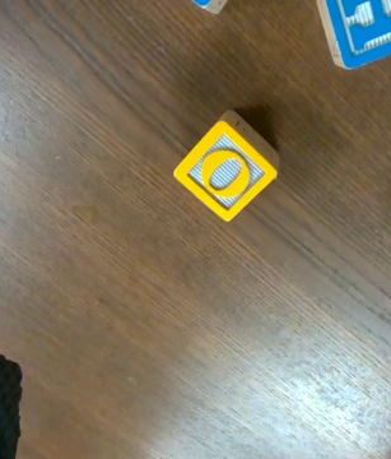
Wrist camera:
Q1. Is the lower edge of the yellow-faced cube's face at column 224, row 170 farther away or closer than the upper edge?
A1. farther away

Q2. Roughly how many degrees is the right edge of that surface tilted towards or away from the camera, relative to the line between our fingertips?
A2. towards the camera by 7 deg

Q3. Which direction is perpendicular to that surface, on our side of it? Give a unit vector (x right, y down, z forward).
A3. [-0.18, 0.37, -0.91]

